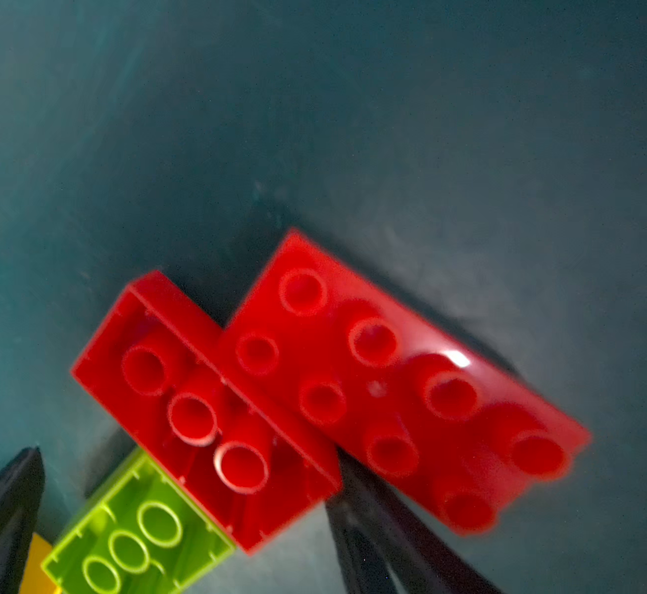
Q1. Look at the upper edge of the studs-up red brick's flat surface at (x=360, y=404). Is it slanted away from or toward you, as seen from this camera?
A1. toward

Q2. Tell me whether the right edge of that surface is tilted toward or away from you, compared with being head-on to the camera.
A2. away

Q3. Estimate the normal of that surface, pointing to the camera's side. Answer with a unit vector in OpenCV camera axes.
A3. [0.12, 0.24, -0.96]

